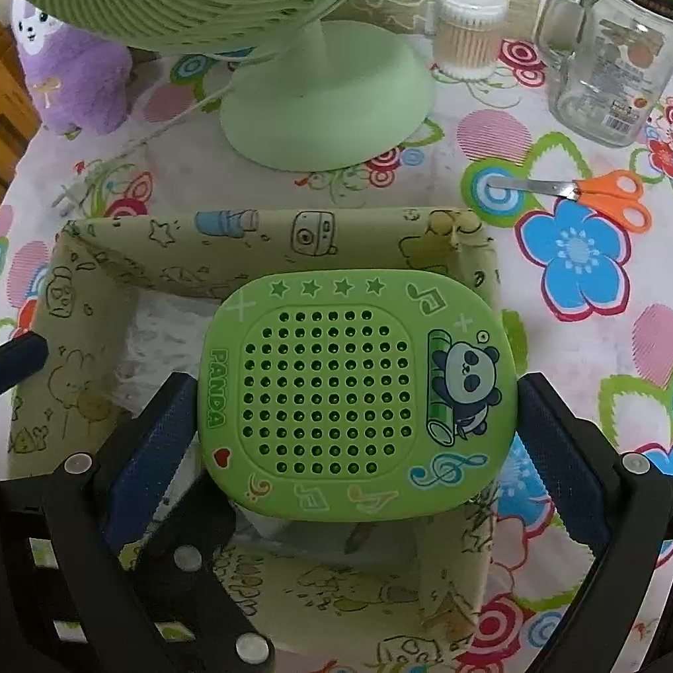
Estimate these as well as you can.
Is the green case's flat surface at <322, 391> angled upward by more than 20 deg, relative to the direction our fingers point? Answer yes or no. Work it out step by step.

Normal (right, down, forward): [-0.07, -0.23, -0.97]
Fingers: [0.05, -0.42, 0.91]
Result: yes

